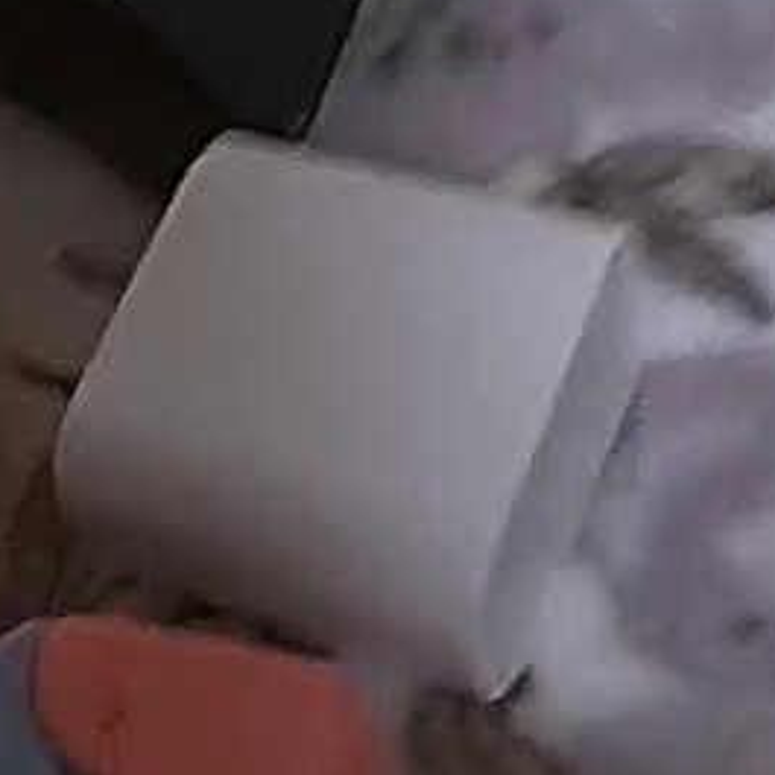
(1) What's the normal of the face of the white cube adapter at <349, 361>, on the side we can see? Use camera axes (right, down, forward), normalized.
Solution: [-0.19, -0.45, -0.87]
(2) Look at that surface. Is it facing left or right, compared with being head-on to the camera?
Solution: Left.
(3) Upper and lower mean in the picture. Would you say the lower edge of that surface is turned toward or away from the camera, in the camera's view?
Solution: Toward the camera.
